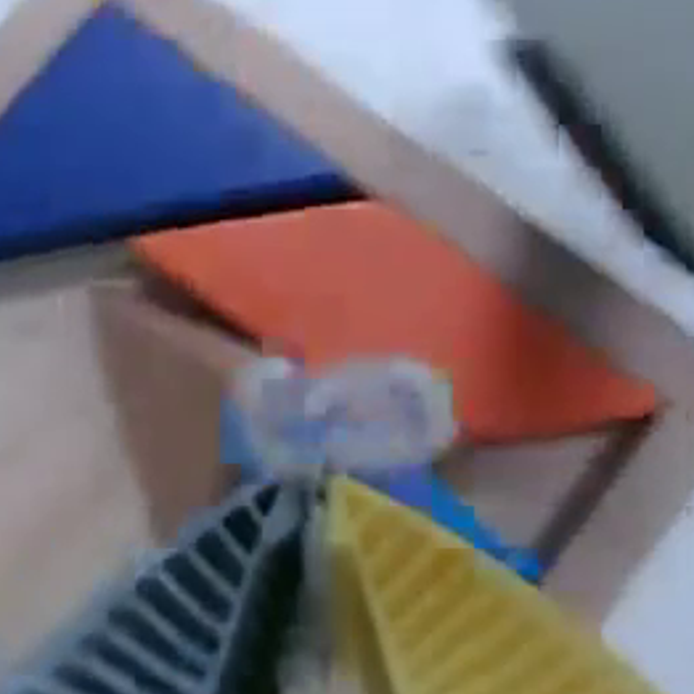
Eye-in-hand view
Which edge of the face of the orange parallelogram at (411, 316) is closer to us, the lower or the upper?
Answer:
the lower edge
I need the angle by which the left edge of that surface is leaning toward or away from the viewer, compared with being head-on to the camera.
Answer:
4 degrees away from the viewer
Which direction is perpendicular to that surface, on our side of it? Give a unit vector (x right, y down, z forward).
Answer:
(-0.12, -0.22, -0.97)
